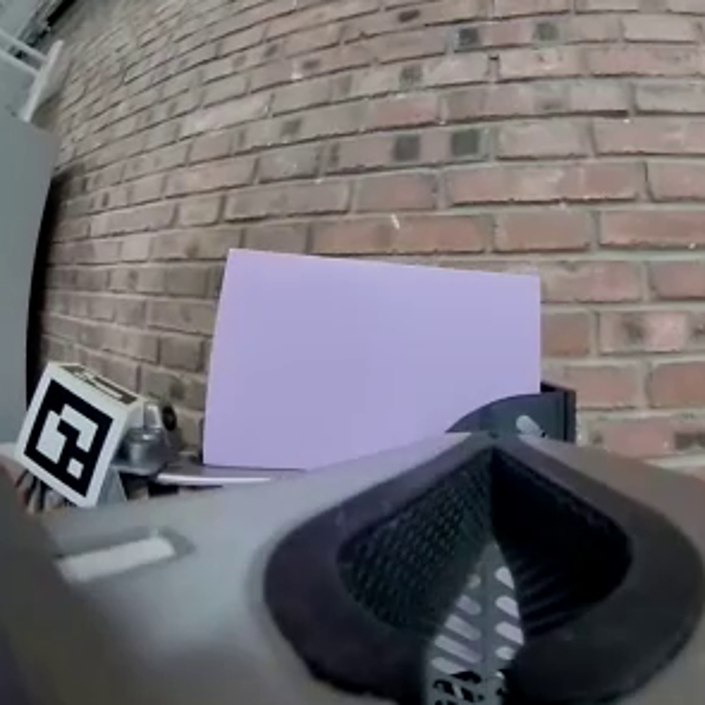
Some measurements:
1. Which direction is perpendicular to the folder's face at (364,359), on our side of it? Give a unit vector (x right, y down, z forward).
[-0.03, -0.02, -1.00]
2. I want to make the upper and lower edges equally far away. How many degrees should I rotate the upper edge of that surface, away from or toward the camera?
0 degrees
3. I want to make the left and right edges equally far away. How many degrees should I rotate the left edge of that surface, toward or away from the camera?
0 degrees
